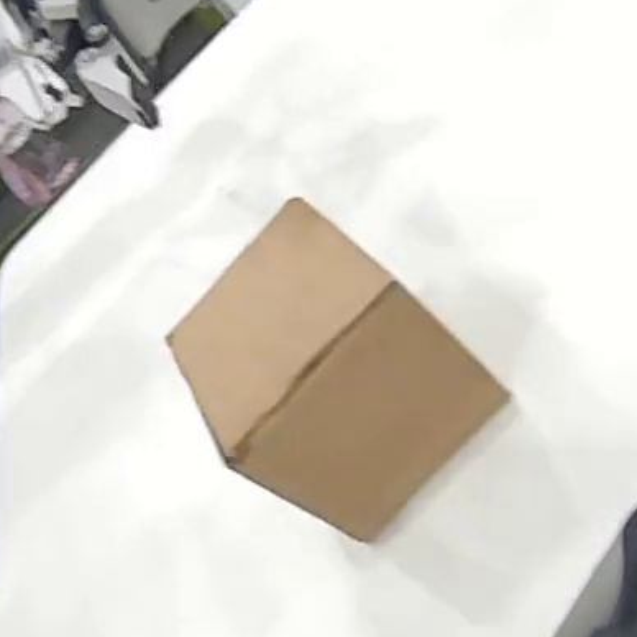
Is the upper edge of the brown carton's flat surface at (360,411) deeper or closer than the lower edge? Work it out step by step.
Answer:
Normal (right, down, forward): x=0.38, y=0.44, z=-0.81
Result: closer
